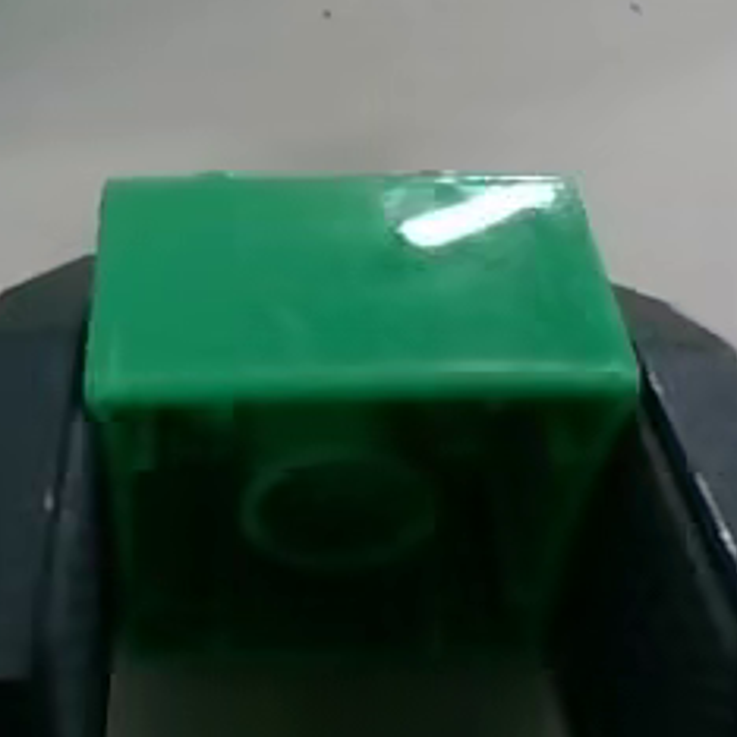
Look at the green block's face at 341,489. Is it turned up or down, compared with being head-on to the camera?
Down
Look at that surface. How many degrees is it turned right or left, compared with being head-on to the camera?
5° right
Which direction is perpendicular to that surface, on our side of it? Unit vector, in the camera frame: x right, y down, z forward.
(0.08, 0.73, -0.68)
